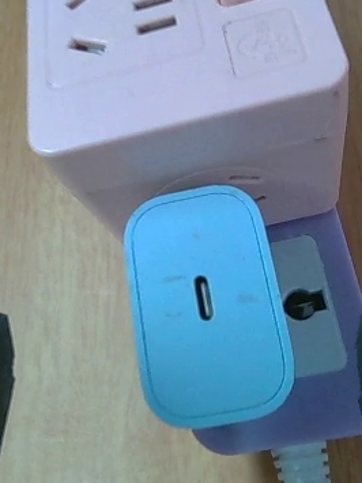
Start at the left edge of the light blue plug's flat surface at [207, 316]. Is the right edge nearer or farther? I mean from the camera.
nearer
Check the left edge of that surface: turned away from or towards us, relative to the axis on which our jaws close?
away
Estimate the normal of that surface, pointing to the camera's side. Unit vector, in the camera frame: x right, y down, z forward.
x=-0.20, y=-0.24, z=-0.95
